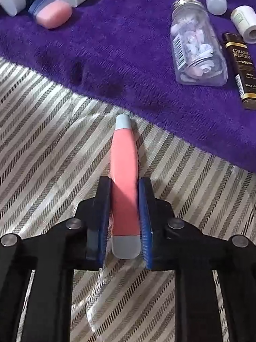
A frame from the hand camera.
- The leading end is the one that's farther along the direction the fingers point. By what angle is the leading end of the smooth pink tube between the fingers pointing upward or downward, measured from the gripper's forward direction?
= 47 deg up
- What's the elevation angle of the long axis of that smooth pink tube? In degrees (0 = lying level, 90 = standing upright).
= 5 deg
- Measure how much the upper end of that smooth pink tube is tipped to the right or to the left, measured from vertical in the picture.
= 2 deg left
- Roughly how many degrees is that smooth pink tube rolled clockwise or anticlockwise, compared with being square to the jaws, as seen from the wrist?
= 3 deg anticlockwise
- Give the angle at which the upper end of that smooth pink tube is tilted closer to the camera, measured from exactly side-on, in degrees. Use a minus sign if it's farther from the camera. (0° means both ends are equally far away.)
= -14
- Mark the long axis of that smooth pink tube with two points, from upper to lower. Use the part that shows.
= (122, 114) and (126, 259)
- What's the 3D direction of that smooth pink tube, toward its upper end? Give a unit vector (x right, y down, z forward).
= [-0.04, -0.96, 0.29]
